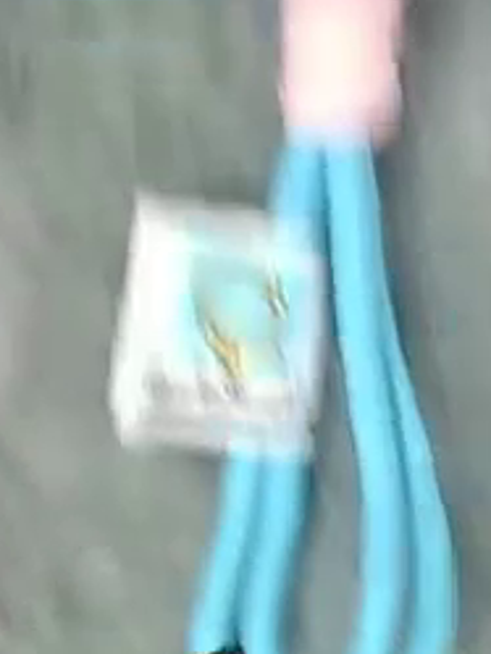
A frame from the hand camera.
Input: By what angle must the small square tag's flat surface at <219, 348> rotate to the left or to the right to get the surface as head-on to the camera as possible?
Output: turn it right by 3°
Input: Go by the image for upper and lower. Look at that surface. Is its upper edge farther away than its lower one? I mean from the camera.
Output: nope
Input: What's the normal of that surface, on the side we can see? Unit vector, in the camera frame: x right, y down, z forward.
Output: x=-0.02, y=0.22, z=-0.98
